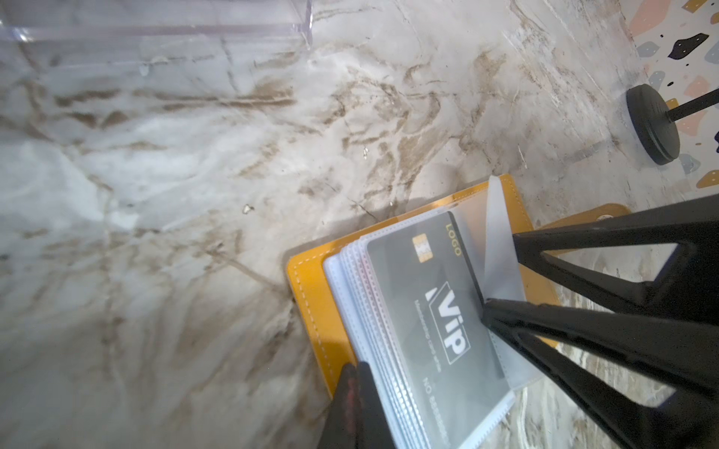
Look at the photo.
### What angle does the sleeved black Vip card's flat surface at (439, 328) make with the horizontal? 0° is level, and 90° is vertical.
1 degree.

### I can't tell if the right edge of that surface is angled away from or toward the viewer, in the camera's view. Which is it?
Away.

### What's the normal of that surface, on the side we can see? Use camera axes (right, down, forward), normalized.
(0.46, -0.24, -0.86)

